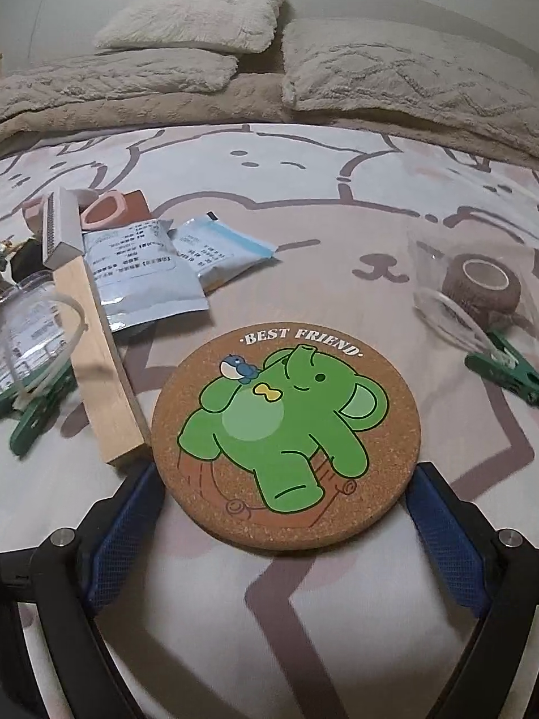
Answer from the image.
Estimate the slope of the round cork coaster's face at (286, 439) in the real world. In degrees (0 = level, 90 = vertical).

2 deg

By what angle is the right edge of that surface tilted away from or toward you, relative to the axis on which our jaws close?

away from me by 2 deg

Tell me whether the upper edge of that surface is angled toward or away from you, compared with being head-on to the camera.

away from me

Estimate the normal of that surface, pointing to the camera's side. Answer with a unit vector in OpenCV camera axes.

[-0.01, -0.63, -0.78]

